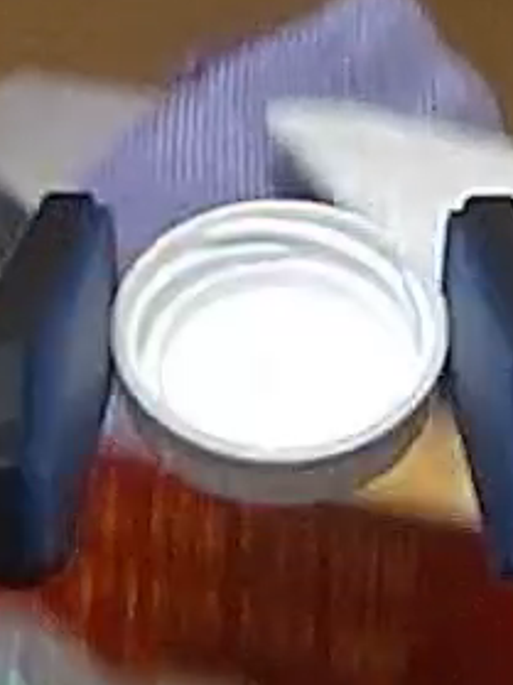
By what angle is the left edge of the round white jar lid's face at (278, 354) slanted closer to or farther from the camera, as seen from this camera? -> 1° closer
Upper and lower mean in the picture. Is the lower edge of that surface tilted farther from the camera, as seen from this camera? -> No
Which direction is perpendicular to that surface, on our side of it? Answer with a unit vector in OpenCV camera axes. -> [0.00, -0.51, -0.86]
